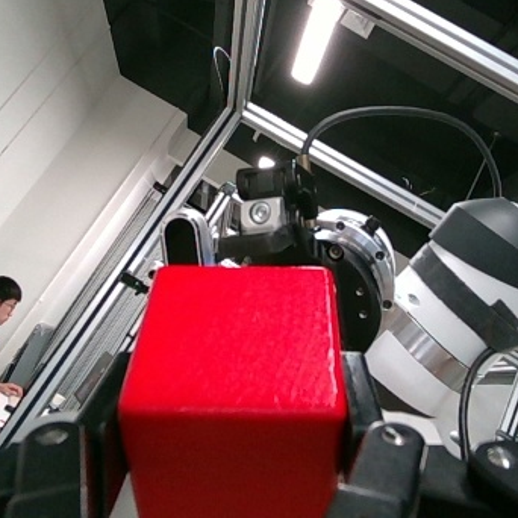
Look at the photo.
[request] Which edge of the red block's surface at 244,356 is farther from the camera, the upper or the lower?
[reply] The upper edge
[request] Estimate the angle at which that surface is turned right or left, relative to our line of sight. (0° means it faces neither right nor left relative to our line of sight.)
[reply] 0 degrees
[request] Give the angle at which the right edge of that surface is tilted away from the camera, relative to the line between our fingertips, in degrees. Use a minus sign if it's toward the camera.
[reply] 3
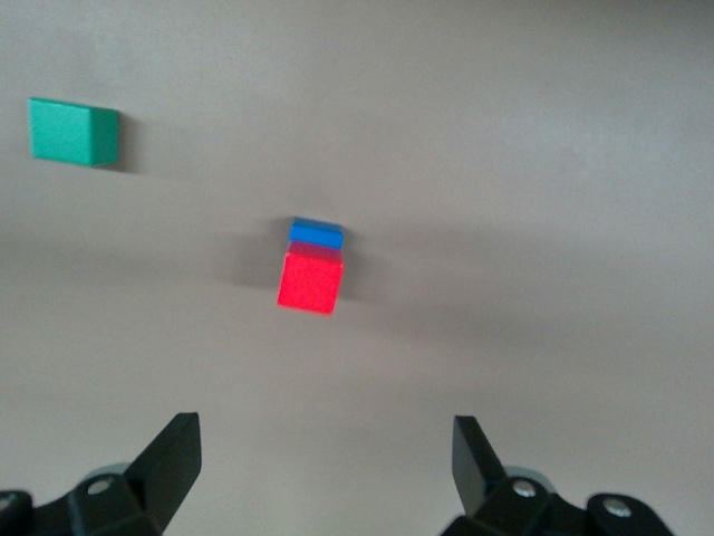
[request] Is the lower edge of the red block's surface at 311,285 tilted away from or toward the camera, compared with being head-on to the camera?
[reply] Away from the camera
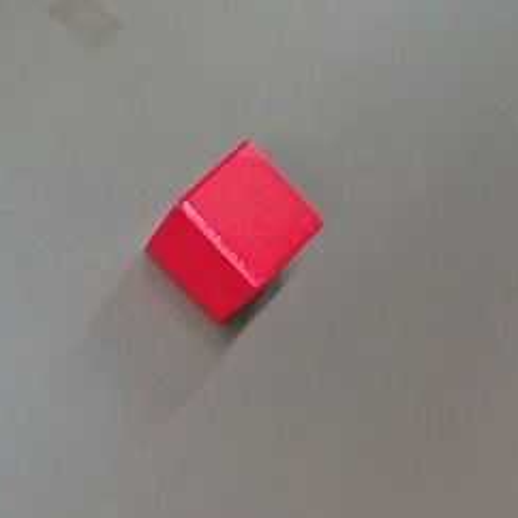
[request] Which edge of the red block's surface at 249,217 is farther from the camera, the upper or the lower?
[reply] The upper edge
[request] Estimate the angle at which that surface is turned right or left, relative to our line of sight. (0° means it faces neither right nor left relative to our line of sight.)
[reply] 24 degrees right
